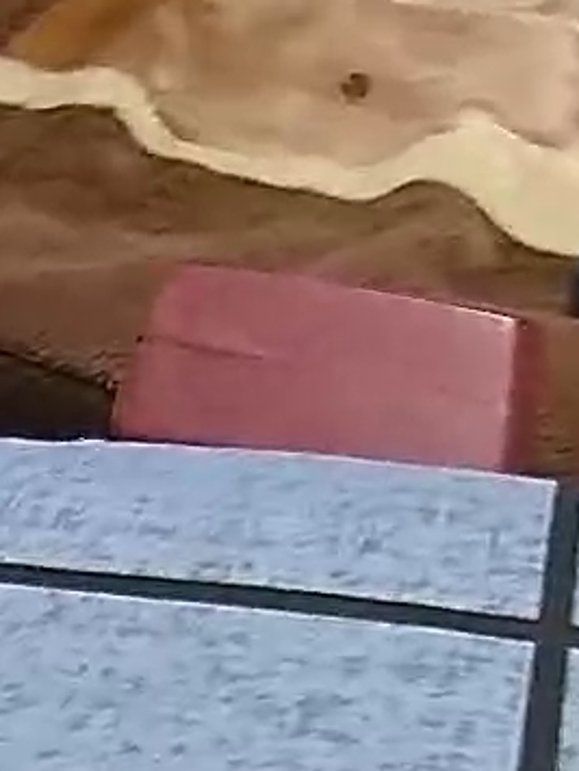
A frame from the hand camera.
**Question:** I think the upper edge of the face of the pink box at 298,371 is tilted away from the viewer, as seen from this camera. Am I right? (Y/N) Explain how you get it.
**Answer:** Normal (right, down, forward): (0.02, -0.72, -0.69)
Result: Y

